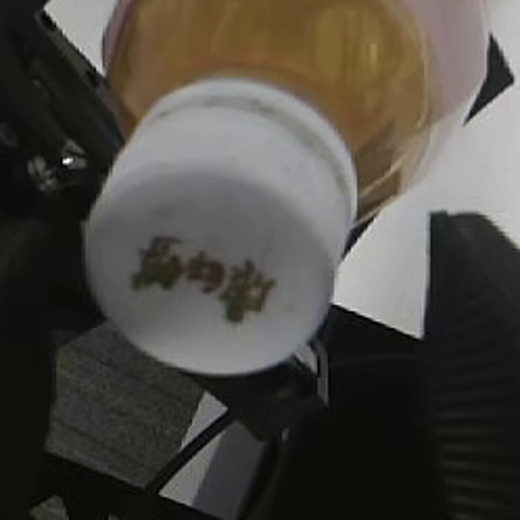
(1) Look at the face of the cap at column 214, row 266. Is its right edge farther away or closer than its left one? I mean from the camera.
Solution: Closer.
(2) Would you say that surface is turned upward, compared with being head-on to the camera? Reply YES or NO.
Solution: NO
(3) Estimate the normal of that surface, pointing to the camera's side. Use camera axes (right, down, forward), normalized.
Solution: x=-0.14, y=0.44, z=-0.89
